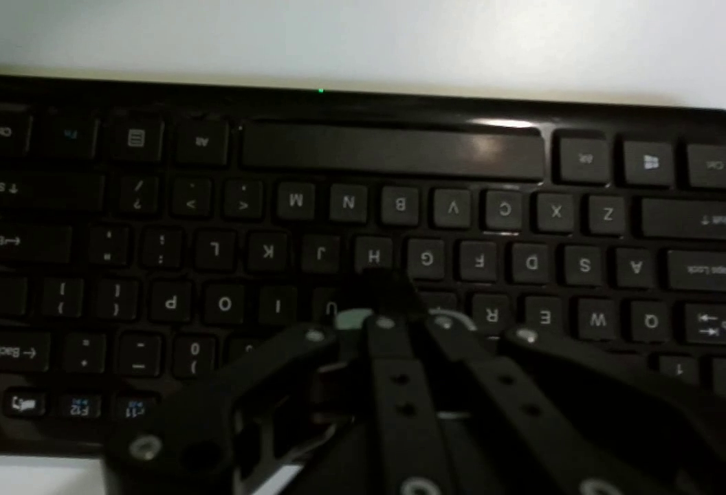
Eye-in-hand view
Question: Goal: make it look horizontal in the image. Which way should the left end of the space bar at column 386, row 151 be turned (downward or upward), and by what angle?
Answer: turn it 4° down

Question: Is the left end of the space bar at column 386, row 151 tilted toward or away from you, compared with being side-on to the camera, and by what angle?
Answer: 11° toward

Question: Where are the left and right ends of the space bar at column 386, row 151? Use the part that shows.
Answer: column 242, row 142 and column 545, row 162

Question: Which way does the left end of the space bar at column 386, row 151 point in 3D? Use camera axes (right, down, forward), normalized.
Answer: (-0.99, -0.07, -0.15)

